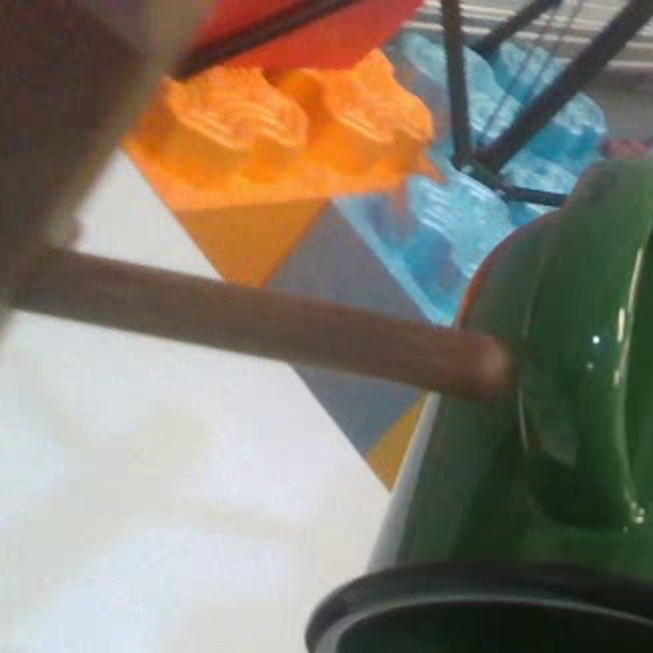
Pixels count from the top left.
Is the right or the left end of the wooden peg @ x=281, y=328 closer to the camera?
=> The right end
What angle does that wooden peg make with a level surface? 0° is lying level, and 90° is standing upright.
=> 28°
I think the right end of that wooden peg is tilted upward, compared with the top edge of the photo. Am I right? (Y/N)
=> N
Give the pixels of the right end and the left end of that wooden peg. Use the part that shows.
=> x=510, y=377 and x=21, y=272
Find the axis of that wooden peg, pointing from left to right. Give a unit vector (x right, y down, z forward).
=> [0.97, 0.20, -0.17]
